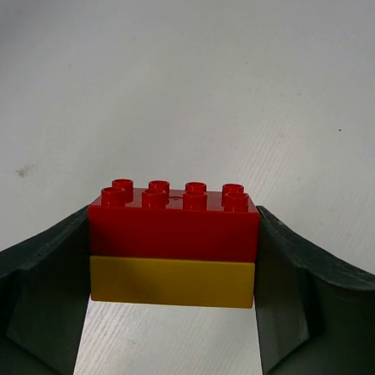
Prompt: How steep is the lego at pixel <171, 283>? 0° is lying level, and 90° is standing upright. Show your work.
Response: Ends: right <255, 286>; left <87, 279>
Axis, left to right (right, down, forward): (1.00, 0.03, -0.04)
Up: (-0.11, -0.33, -0.94)
Result: 5 deg.

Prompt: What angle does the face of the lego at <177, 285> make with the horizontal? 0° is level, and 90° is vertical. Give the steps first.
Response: Normal (right, down, forward): (-0.05, 0.29, -0.96)
Up: (-0.11, -0.33, -0.94)
Result: 36 deg.

